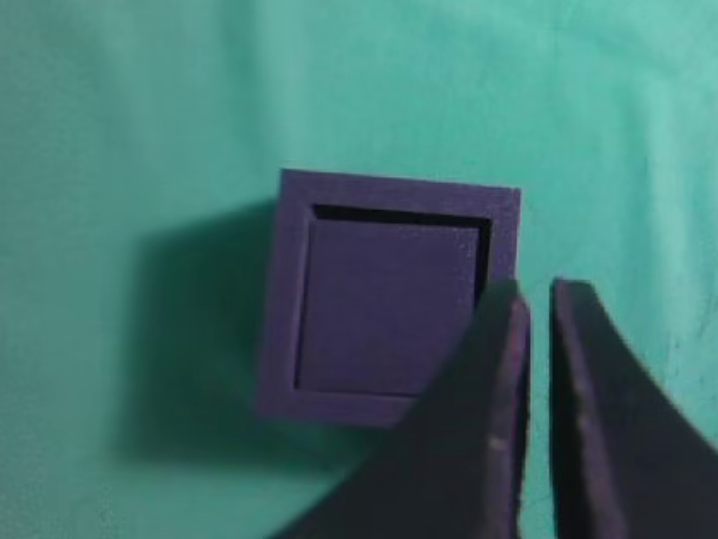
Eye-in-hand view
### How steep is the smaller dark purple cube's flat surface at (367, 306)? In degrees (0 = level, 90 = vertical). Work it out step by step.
Normal (right, down, forward): (-0.19, 0.05, -0.98)
Up: (-0.17, 0.08, -0.98)
Result: 2 deg

